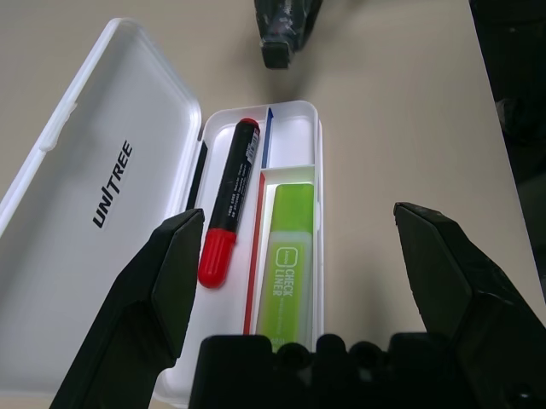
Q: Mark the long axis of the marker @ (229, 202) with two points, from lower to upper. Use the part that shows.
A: (208, 287) and (251, 119)
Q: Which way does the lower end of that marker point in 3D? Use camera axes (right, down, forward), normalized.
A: (-0.15, 0.86, -0.49)
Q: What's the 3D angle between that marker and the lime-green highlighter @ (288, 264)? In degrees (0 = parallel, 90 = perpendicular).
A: 3 deg
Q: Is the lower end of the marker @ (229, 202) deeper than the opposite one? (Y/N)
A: N
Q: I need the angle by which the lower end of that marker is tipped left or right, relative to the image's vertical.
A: 14 deg left
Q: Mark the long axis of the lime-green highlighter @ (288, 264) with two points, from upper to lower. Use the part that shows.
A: (295, 183) and (281, 352)
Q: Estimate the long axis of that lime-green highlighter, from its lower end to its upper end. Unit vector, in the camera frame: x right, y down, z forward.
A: (0.11, -0.84, 0.53)
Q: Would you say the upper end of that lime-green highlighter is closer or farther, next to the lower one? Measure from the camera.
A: Farther
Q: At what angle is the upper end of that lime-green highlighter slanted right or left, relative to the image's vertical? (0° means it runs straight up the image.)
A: 5 deg right
